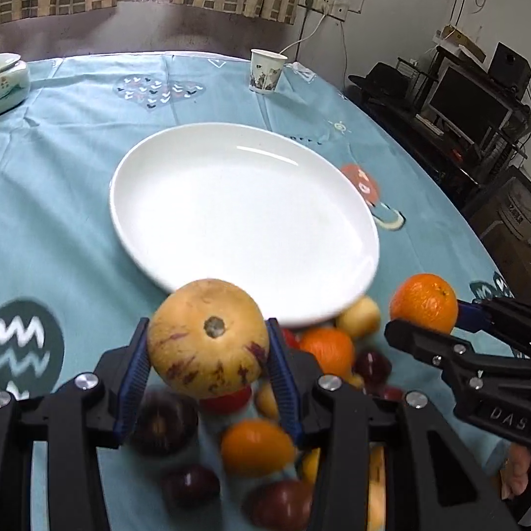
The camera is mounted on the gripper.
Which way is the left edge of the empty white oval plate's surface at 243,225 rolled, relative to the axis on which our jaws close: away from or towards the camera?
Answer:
Towards the camera.
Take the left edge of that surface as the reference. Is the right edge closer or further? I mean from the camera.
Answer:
Further.
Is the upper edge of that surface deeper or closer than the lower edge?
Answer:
Deeper.
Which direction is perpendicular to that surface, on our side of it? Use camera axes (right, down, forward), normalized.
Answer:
(0.31, -0.57, -0.76)
